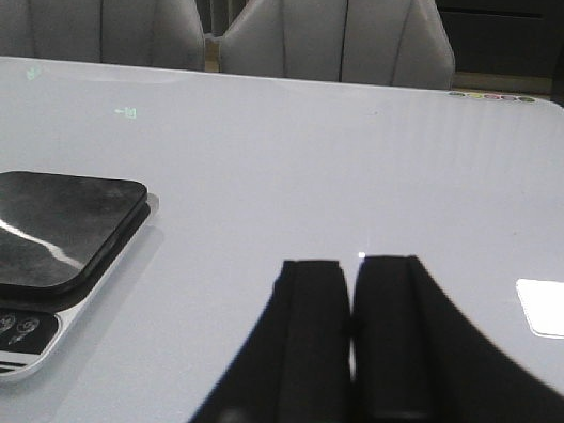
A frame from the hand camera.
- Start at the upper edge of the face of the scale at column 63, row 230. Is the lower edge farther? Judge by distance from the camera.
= No
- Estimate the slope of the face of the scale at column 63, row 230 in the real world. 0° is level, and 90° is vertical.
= 1°
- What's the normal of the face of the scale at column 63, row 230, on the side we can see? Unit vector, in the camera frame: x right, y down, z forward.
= (0.01, -0.85, -0.53)
